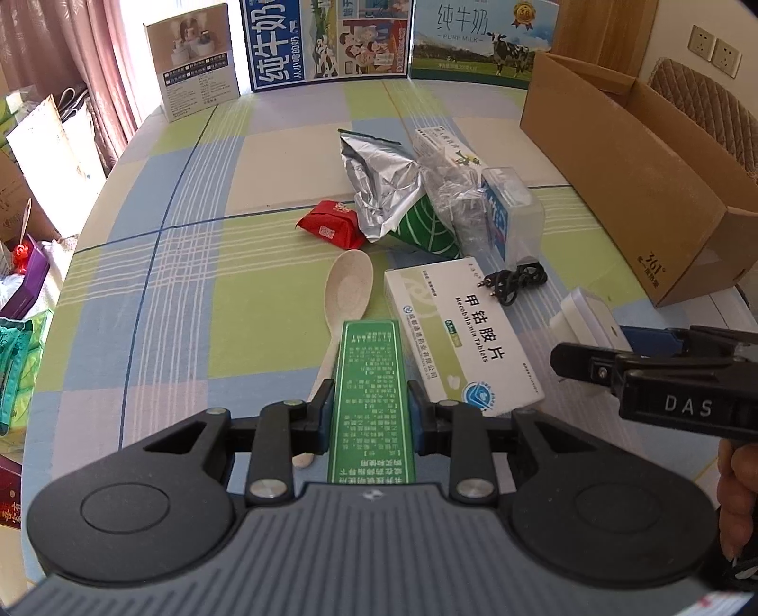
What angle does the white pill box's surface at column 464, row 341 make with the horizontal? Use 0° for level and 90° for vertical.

2 degrees

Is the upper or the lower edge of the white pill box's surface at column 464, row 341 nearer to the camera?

lower

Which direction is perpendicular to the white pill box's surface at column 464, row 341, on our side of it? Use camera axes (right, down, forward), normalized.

[0.03, -0.59, -0.81]

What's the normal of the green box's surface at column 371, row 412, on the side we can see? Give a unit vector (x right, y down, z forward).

[-0.03, -0.81, -0.59]

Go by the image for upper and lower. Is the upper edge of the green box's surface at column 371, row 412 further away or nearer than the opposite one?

further away

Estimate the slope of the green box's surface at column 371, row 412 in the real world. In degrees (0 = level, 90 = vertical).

20 degrees

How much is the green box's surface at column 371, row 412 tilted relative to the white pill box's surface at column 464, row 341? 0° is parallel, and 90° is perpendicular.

18 degrees

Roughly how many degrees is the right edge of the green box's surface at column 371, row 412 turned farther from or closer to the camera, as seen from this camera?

closer by 3 degrees

